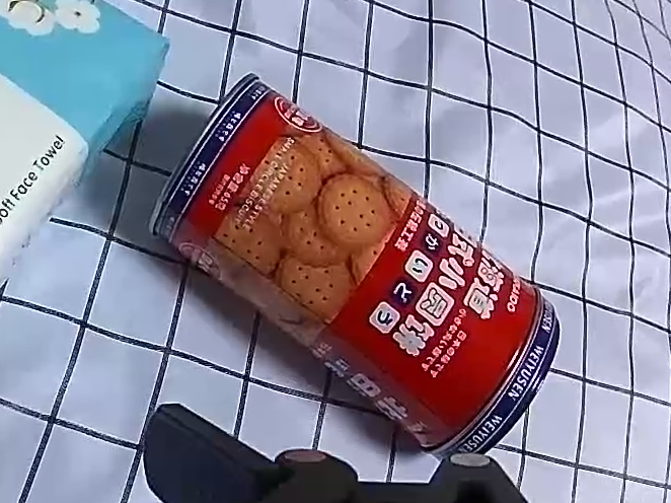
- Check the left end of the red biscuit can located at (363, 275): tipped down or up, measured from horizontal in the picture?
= Up.
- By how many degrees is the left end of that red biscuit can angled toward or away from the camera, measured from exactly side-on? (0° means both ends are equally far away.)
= Toward by 6°.
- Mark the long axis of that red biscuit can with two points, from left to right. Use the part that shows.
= (191, 149) and (524, 409)
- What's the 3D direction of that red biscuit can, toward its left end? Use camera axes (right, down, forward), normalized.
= (-0.81, -0.58, -0.04)
